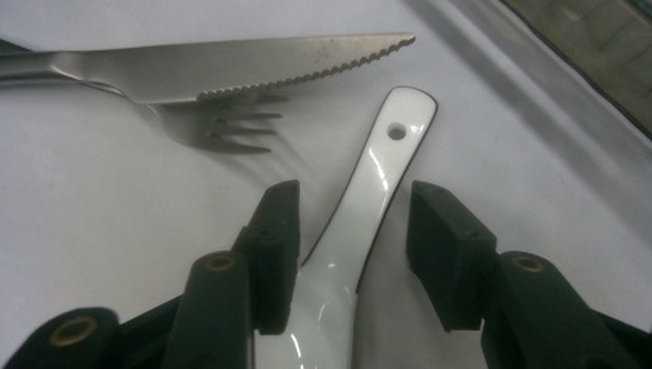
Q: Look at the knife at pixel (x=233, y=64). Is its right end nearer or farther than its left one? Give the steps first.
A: Ends: right (x=414, y=50); left (x=1, y=82)
Axis, left to right (right, down, forward): x=0.98, y=-0.01, z=-0.18
Result: Nearer.
